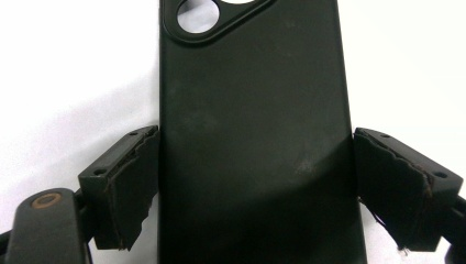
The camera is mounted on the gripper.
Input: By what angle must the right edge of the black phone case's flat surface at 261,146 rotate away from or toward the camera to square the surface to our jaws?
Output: turn it 1 degree away from the camera
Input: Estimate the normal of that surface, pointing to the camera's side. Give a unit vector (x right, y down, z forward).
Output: (-0.02, -0.12, -0.99)
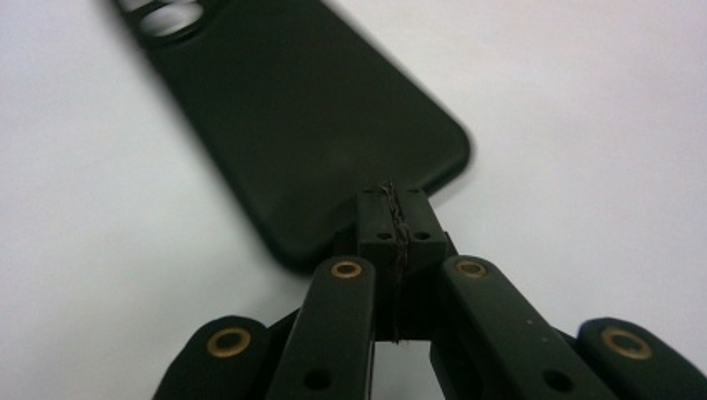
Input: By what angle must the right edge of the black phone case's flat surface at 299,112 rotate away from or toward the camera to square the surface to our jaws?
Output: turn it 1 degree toward the camera
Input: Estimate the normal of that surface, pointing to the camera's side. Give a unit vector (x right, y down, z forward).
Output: (0.02, -0.47, -0.89)
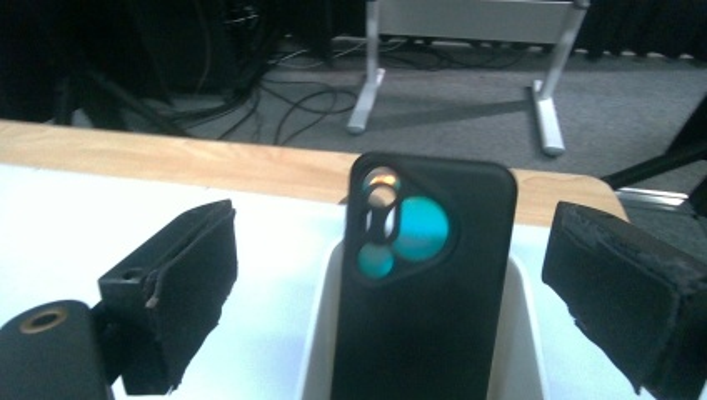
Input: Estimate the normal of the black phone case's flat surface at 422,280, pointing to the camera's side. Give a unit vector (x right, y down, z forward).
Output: (-0.20, 0.08, -0.98)
